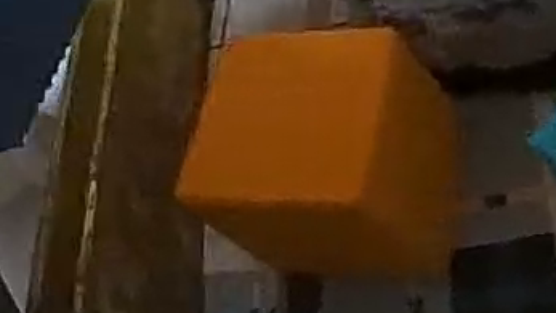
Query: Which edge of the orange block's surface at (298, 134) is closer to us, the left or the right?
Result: right
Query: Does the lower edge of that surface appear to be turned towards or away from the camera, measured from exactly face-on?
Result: towards
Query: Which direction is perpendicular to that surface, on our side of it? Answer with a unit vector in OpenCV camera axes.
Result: [-0.48, -0.42, -0.77]
